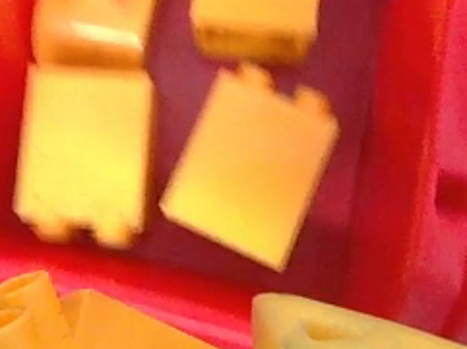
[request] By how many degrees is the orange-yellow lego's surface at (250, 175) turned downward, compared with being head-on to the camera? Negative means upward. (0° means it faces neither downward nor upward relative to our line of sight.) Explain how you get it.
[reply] Normal (right, down, forward): [-0.03, -0.05, -1.00]
Result: -3
